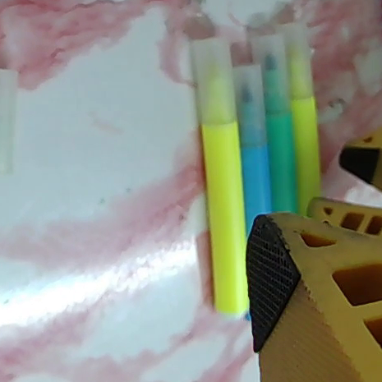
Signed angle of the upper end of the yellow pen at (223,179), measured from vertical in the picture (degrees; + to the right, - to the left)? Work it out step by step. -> Ends: upper (210,37); lower (229,317)
Result: -4
